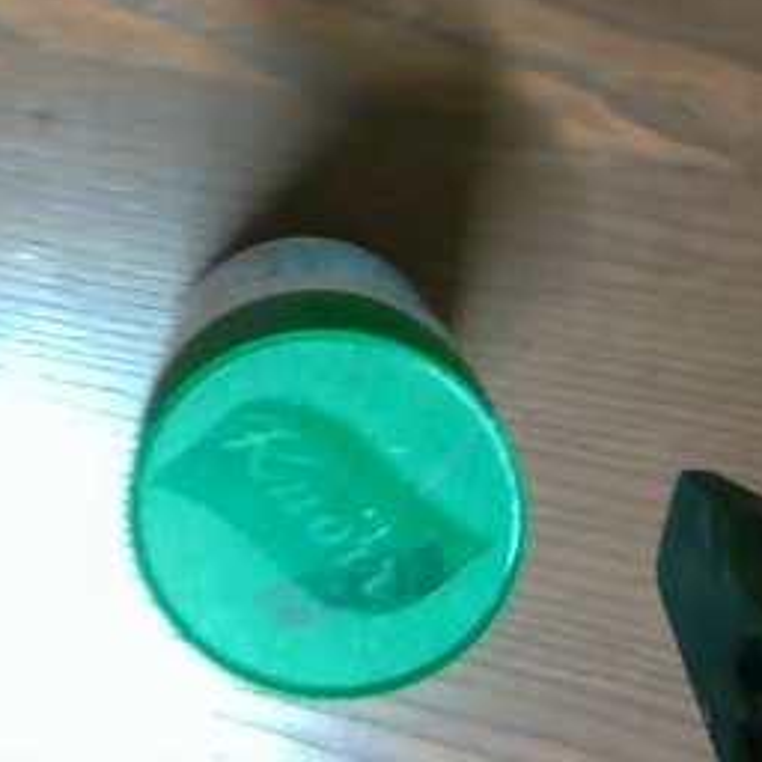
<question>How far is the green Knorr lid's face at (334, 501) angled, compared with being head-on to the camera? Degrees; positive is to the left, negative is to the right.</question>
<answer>-4</answer>
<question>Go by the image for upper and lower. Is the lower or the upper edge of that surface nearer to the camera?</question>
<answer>Upper</answer>
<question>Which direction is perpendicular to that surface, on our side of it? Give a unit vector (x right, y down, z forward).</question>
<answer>(0.12, 0.31, -0.94)</answer>
